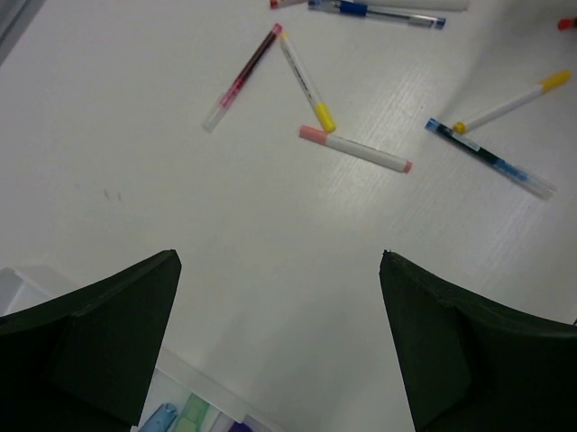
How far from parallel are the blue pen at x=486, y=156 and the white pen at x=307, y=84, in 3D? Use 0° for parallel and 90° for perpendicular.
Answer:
31 degrees
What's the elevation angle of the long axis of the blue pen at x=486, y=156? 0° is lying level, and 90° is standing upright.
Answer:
2 degrees
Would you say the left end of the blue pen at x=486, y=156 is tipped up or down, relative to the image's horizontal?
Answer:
Up
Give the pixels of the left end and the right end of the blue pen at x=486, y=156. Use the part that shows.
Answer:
x=428, y=121 and x=552, y=195
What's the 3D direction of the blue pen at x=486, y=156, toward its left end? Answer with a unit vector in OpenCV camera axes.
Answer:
(-0.84, -0.54, 0.11)
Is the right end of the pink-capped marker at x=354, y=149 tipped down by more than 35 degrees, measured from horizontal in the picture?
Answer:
No
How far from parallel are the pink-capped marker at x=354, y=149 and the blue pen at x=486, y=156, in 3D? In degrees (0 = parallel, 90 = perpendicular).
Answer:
12 degrees
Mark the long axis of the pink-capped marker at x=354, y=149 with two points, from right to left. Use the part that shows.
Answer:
x=410, y=169 and x=299, y=130
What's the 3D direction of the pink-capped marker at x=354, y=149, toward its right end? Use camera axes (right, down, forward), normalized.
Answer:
(0.92, 0.36, -0.15)
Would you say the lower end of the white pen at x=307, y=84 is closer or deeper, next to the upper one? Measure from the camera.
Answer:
Closer
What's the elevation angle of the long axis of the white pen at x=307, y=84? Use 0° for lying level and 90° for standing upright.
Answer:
1 degree
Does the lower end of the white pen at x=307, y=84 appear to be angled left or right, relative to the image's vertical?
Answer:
Right
